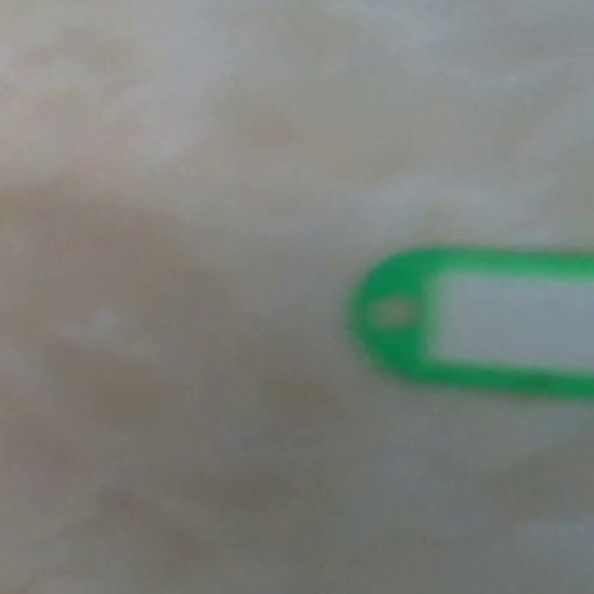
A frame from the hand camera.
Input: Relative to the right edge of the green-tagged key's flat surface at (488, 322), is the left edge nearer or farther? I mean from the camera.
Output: nearer
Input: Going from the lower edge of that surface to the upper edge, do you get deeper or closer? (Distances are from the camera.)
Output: deeper
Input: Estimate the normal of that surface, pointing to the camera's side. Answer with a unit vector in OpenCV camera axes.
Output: [0.12, -0.27, -0.96]
